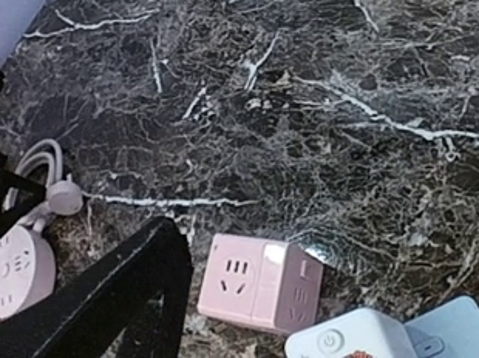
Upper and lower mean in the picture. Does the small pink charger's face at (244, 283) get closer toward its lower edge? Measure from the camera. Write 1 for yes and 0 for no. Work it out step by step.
Normal (right, down, forward): [-0.50, -0.40, -0.77]
Result: 1
